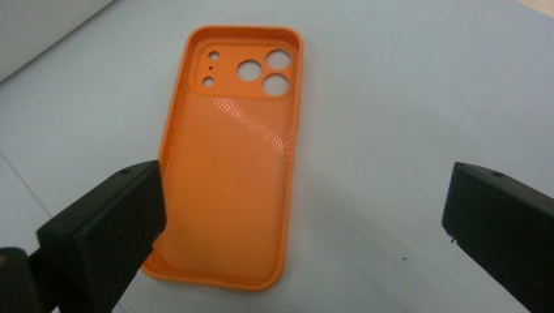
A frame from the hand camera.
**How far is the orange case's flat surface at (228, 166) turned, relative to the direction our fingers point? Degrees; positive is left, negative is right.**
5

